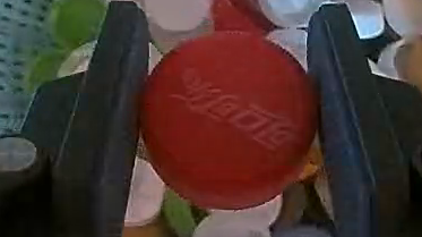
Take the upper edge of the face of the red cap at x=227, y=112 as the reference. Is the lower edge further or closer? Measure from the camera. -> closer
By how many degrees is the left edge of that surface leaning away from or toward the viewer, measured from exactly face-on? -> away by 7 degrees
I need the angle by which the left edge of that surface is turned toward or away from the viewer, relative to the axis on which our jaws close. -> away by 8 degrees
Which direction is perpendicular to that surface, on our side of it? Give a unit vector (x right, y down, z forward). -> x=-0.13, y=-0.44, z=-0.89
